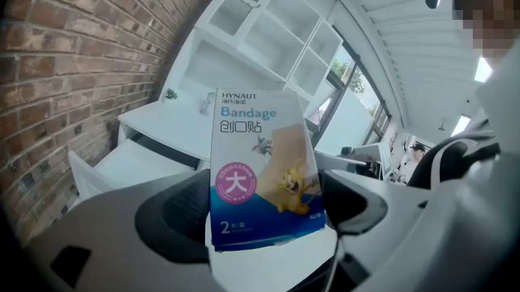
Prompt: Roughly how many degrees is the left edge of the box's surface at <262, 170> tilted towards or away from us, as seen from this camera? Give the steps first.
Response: Normal (right, down, forward): (0.06, -0.20, -0.98)
Result: 4 degrees towards

